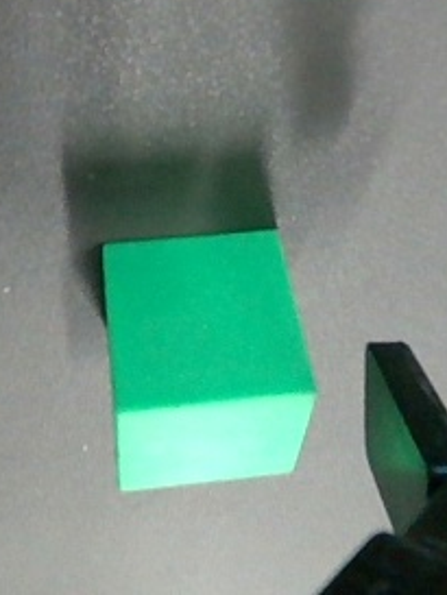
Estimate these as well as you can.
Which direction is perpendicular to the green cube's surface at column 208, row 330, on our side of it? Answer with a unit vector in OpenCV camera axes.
x=0.06, y=-0.47, z=-0.88
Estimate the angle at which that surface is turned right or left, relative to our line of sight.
Right by 3°
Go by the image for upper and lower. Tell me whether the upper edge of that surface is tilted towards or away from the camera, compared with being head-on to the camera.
Away
